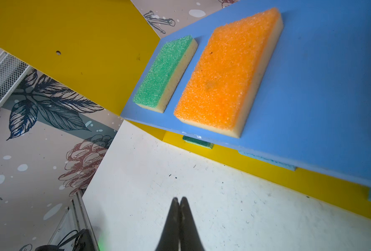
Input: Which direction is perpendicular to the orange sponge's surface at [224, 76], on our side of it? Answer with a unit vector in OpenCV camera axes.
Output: (-0.58, -0.43, -0.69)
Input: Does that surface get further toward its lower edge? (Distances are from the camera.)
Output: Nope.
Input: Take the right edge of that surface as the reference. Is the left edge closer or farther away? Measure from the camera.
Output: Farther away.
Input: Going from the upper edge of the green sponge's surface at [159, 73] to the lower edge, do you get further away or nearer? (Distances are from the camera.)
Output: Nearer.
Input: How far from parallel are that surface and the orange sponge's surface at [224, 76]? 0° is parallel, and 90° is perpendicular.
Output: 1 degree.
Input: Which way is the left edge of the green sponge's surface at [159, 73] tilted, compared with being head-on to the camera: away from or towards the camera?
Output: Away from the camera.
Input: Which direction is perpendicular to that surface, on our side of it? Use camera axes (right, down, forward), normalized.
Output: (-0.59, -0.43, -0.69)
